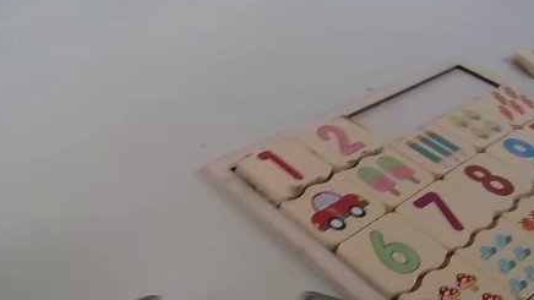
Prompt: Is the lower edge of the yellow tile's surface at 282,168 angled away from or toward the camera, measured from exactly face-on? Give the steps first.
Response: Normal (right, down, forward): x=0.23, y=-0.80, z=-0.56
Result: Toward the camera

